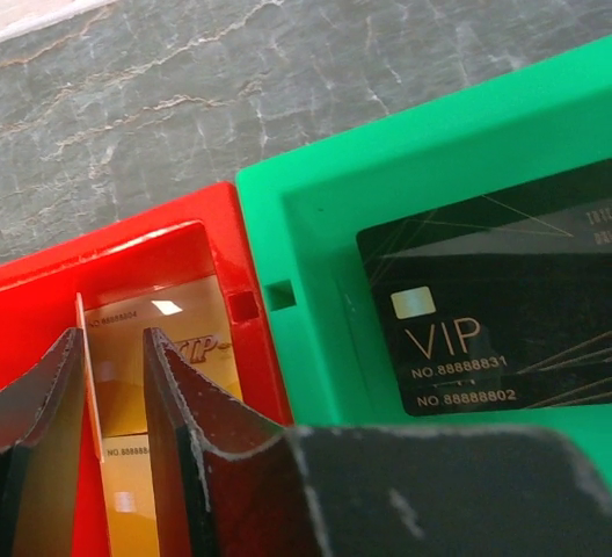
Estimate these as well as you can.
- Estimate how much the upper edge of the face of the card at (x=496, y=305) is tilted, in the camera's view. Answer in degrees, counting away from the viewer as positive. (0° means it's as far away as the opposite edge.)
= 4
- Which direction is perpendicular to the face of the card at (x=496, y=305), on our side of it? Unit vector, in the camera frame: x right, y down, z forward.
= x=-0.19, y=-0.11, z=-0.98
